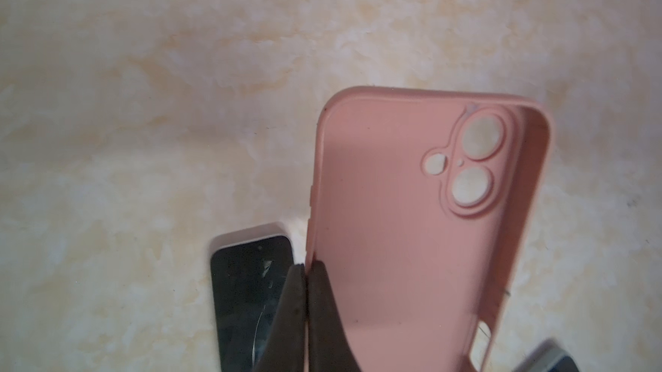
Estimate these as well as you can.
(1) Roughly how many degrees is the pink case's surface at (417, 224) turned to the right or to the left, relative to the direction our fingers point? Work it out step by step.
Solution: Normal (right, down, forward): (0.19, 0.37, -0.91)
Fingers: (-0.10, -0.60, 0.79)
Result: 4 degrees to the right.
